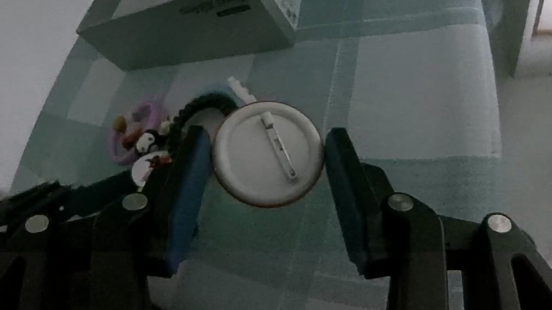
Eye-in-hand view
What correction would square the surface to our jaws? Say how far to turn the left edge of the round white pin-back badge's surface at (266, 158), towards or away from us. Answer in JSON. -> {"turn": "away", "degrees": 3}
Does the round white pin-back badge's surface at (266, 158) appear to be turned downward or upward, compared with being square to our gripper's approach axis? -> Up.
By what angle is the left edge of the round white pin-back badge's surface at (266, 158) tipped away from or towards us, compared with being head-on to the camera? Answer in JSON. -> {"direction": "towards", "degrees": 3}
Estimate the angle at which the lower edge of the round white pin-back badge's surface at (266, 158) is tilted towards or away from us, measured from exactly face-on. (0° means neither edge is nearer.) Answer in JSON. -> {"direction": "towards", "degrees": 11}
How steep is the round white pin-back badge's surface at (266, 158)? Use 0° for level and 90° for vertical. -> 32 degrees.
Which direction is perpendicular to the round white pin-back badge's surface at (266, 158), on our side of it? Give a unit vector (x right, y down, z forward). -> (0.08, -0.19, -0.98)
